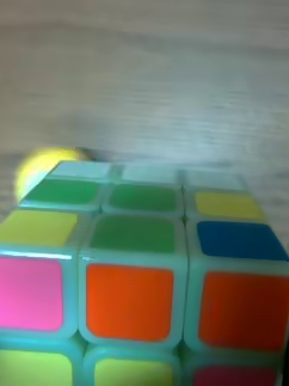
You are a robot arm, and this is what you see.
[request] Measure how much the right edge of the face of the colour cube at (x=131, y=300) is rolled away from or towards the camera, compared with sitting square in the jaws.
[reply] towards by 4 deg
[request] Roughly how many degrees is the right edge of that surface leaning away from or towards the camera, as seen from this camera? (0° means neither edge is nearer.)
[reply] towards by 6 deg
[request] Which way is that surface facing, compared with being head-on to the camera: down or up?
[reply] down
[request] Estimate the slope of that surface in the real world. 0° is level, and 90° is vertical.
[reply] 20 deg
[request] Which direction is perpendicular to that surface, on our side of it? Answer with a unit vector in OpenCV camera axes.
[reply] x=-0.05, y=0.31, z=-0.95
